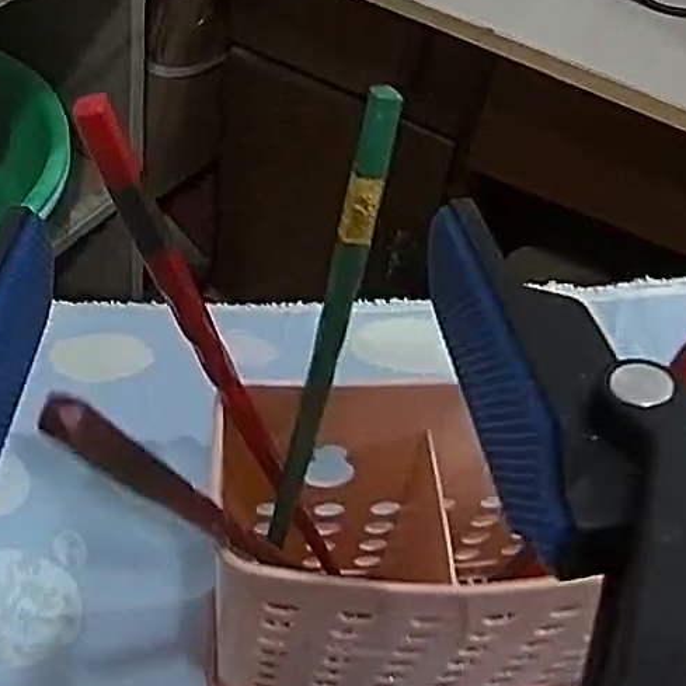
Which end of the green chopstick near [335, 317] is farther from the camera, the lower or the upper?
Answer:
Lower
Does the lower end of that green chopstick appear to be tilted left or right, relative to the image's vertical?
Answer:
Left
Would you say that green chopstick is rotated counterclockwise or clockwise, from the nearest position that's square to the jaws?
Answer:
Clockwise
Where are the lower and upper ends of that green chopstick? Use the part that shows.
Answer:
[273, 544] and [388, 86]
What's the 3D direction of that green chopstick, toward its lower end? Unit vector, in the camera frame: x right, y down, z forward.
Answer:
[-0.20, 0.81, 0.55]
